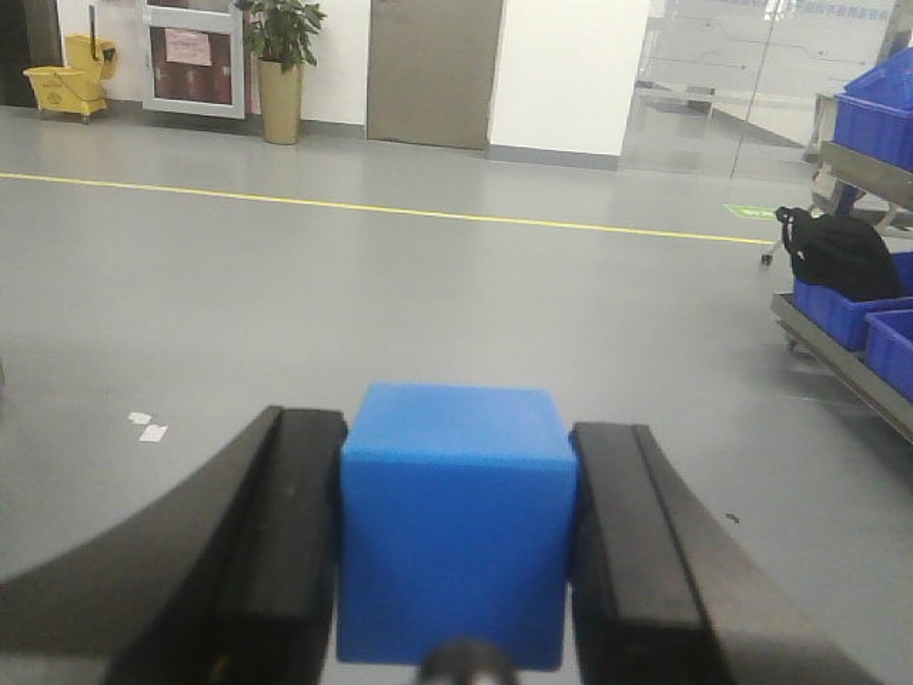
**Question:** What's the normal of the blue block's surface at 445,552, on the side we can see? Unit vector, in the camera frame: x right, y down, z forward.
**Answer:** x=0.02, y=0.33, z=-0.94

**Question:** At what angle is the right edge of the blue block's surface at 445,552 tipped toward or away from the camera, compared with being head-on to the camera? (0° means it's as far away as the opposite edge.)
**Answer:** 0 degrees

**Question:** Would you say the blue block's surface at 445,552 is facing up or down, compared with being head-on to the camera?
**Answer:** down

